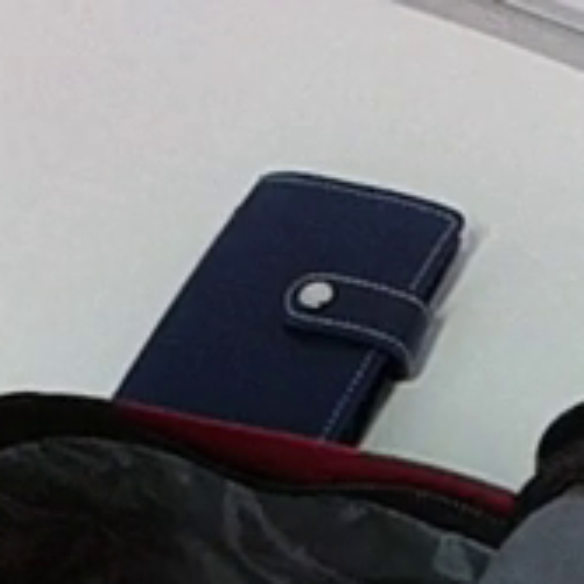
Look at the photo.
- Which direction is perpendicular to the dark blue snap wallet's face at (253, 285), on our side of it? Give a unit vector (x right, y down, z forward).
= [-0.21, -0.68, -0.70]
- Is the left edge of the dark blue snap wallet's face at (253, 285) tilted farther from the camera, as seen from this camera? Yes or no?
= yes
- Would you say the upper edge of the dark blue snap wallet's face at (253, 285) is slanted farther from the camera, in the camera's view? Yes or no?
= yes
